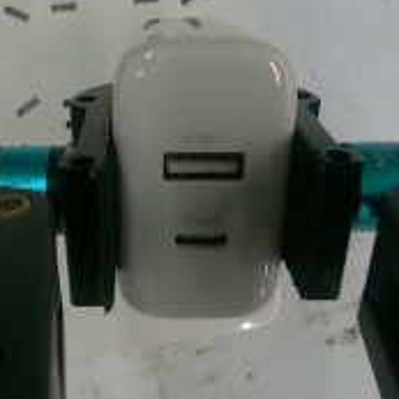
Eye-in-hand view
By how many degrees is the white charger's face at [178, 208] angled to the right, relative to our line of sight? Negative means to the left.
0
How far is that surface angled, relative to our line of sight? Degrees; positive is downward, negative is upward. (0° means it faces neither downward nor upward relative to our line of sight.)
21
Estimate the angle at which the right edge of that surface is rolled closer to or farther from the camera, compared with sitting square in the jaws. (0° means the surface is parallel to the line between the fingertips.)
Closer by 4 degrees.
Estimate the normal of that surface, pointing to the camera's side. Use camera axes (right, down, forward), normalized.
[0.04, 0.34, -0.94]
